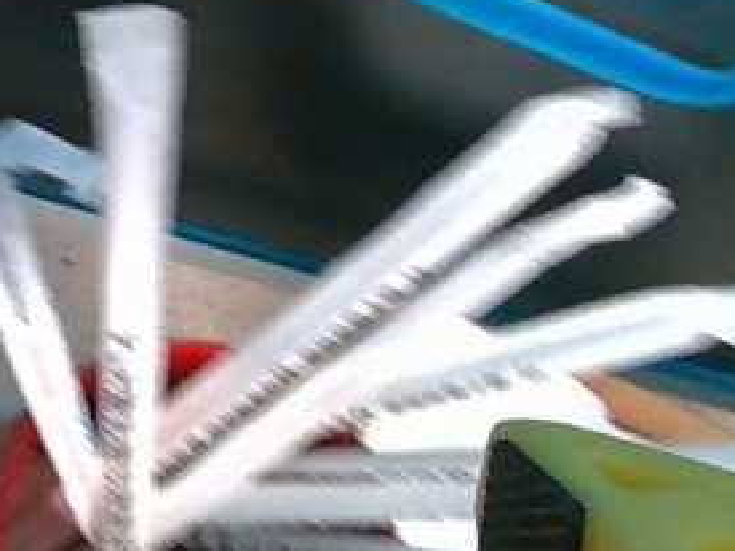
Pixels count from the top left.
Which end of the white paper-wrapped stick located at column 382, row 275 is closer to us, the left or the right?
The right end.
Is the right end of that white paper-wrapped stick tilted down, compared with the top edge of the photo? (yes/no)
No.
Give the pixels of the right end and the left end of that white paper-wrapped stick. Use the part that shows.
column 621, row 84 and column 150, row 458
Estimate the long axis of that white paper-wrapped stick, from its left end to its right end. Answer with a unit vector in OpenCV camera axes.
(0.74, -0.60, -0.31)
